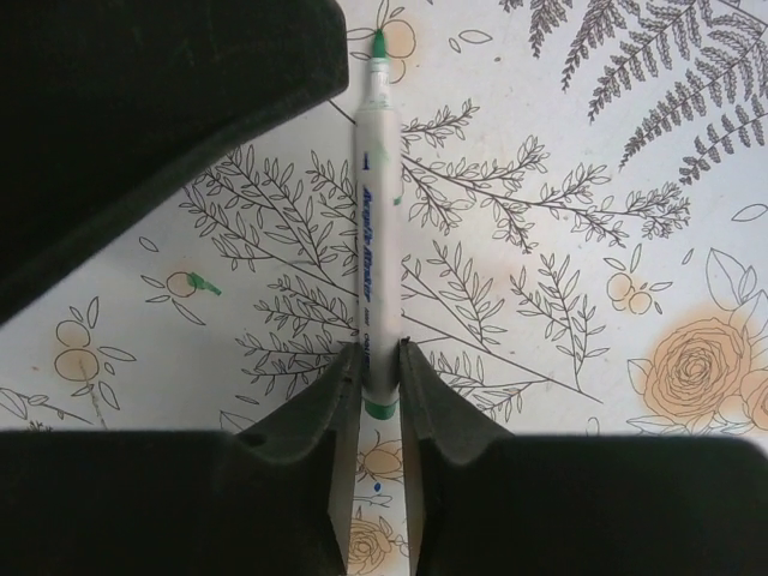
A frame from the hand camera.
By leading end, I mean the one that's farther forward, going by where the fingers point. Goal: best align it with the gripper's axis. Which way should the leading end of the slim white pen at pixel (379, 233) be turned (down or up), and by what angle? turn it down by 55°
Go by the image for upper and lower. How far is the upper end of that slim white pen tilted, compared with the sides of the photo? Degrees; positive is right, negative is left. 0
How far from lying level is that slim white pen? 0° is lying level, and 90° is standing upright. 1°
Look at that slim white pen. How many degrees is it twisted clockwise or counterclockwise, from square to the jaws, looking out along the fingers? 0°
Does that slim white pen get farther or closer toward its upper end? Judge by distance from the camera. closer
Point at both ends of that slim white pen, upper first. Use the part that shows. (377, 30) and (380, 419)
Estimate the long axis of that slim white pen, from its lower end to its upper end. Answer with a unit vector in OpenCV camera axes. x=-0.01, y=-0.97, z=-0.25
